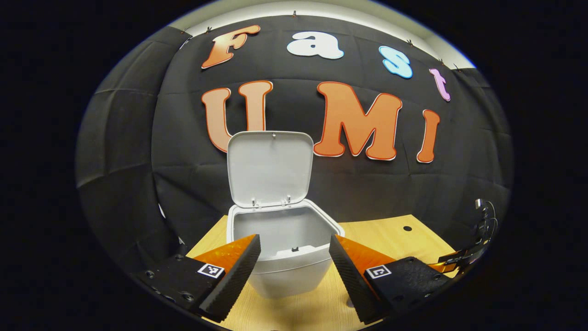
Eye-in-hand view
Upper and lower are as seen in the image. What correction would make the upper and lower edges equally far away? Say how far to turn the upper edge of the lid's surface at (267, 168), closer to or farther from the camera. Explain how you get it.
Normal (right, down, forward): x=0.35, y=0.32, z=-0.88
Result: Turn it farther from the camera by 20°

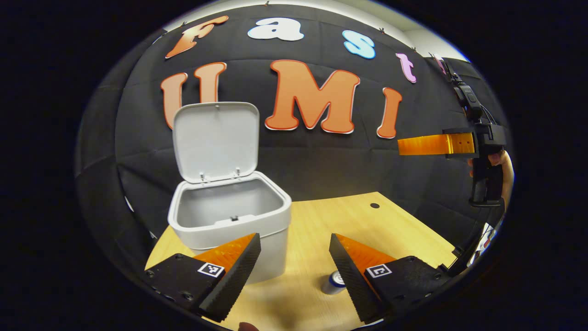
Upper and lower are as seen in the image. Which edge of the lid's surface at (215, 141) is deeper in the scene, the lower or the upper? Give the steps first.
Normal (right, down, forward): x=0.55, y=0.38, z=-0.74
Result: Lower

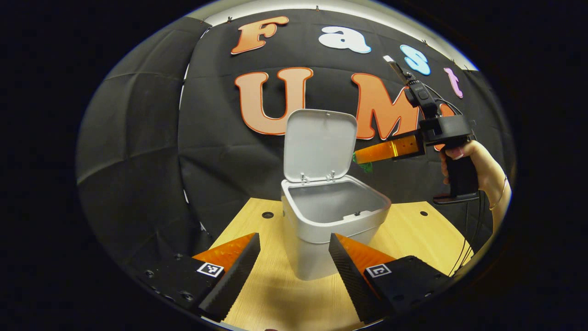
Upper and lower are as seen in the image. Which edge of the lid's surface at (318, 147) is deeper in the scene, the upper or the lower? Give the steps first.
Normal (right, down, forward): x=0.27, y=0.40, z=-0.87
Result: Lower

